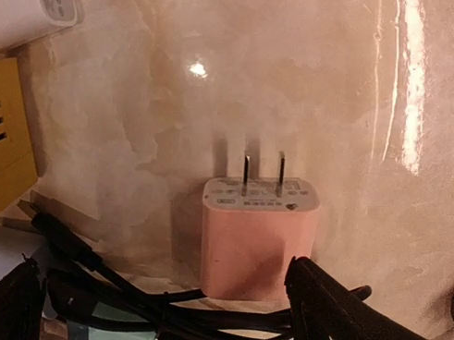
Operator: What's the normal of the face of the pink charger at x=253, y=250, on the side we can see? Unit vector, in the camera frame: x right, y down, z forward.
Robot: (-0.01, 0.37, -0.93)
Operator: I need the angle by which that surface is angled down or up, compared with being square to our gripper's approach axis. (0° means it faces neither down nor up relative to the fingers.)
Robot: up by 13 deg
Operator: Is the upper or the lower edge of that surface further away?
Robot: lower
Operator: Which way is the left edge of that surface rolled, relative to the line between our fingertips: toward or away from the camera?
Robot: away
